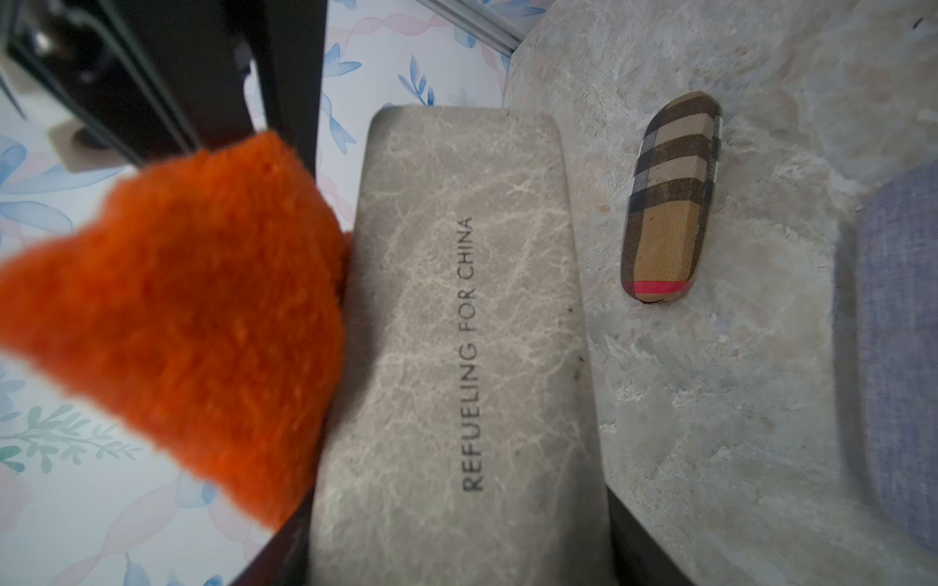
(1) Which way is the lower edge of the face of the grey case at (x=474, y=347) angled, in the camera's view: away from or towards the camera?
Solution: Towards
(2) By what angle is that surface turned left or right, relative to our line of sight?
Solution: Right by 4°
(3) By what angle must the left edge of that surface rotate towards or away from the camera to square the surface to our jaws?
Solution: Turn it away from the camera by 2°
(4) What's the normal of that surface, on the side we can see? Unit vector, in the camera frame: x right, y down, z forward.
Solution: [0.06, -0.48, -0.88]
